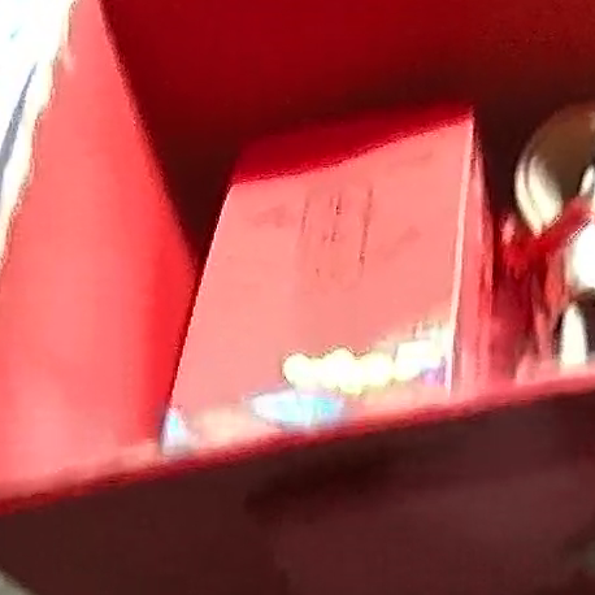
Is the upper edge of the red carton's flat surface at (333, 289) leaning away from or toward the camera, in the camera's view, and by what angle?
40 degrees away
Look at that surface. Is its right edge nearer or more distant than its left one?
nearer
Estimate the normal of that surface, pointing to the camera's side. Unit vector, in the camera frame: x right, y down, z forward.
x=-0.32, y=-0.61, z=-0.72
